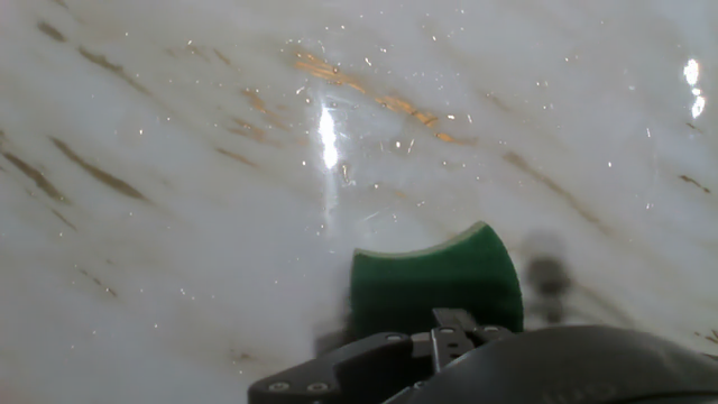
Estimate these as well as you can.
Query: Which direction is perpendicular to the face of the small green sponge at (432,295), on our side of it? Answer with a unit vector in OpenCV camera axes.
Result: (-0.09, -0.19, -0.98)
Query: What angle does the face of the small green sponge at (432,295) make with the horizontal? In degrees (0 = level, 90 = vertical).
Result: 12°
